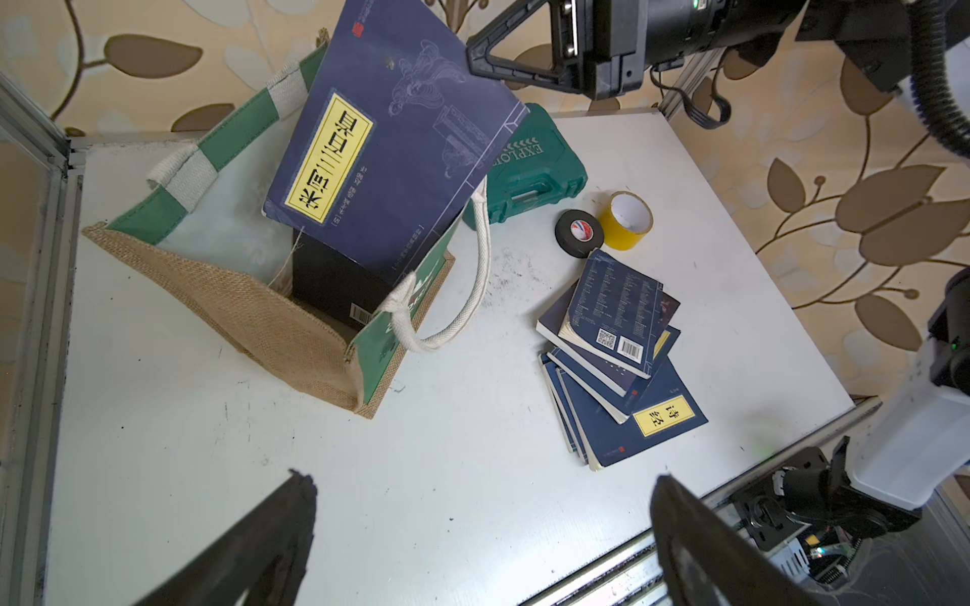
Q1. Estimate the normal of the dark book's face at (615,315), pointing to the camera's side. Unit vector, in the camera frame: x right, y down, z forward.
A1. x=0.19, y=-0.61, z=-0.77

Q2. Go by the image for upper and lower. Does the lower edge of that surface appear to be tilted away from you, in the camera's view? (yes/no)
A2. No

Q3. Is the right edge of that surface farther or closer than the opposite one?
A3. Farther

